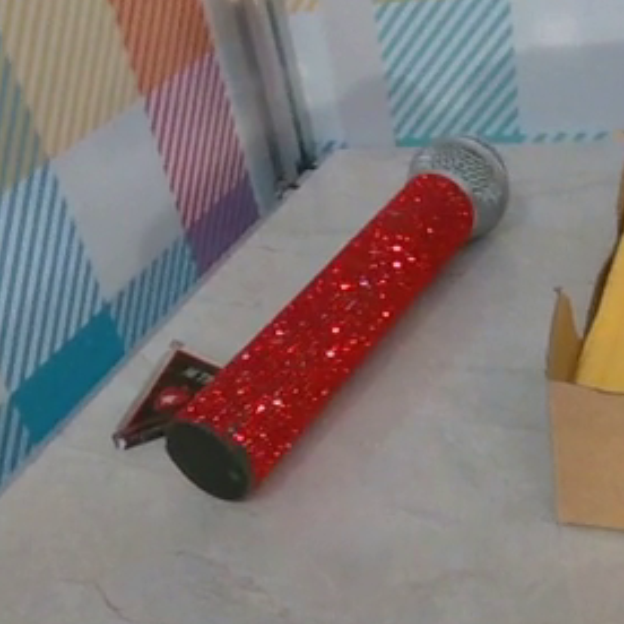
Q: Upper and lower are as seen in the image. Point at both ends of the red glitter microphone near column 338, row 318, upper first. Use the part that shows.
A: column 493, row 149 and column 190, row 479
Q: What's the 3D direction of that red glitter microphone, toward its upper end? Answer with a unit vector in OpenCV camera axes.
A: [0.53, -0.55, 0.65]
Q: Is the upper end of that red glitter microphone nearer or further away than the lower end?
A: Further away
